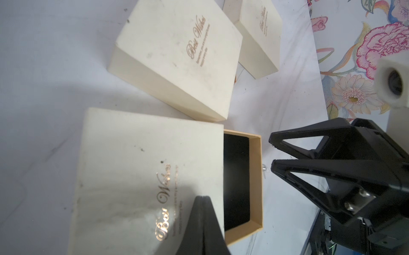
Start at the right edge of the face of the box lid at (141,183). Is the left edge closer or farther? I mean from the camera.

Closer.

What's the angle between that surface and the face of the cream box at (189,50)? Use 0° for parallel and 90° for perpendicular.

1 degree.

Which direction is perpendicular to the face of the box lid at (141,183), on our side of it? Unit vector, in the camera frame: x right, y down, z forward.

(0.61, -0.11, -0.78)

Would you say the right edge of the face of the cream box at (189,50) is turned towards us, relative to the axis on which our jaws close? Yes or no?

No.

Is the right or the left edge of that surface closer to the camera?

Left.

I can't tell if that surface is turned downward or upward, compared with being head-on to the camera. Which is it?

Up.

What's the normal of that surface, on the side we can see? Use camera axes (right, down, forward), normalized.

(0.62, -0.09, -0.78)

